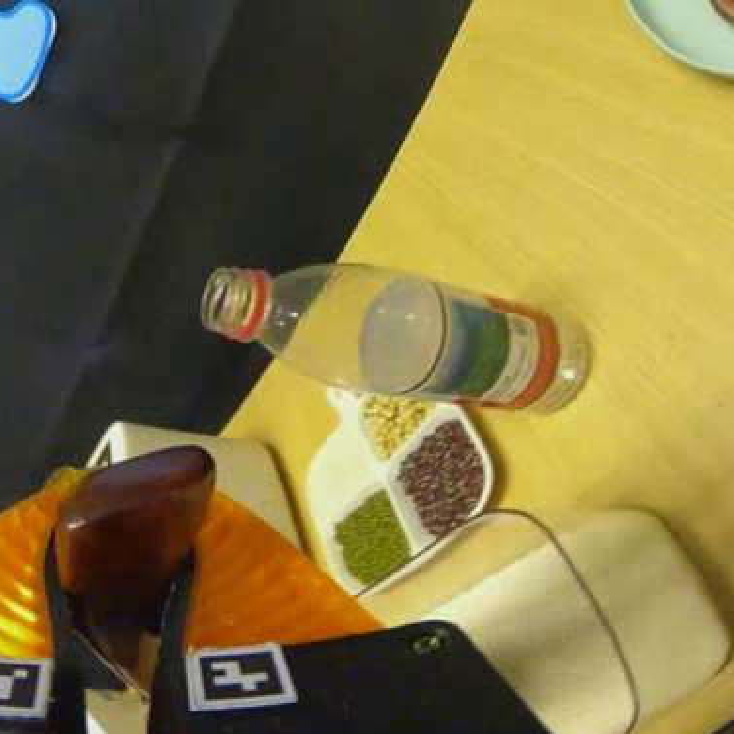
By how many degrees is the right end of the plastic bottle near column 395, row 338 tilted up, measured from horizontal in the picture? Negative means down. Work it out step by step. Ends: right column 585, row 371; left column 201, row 298
Result: -11
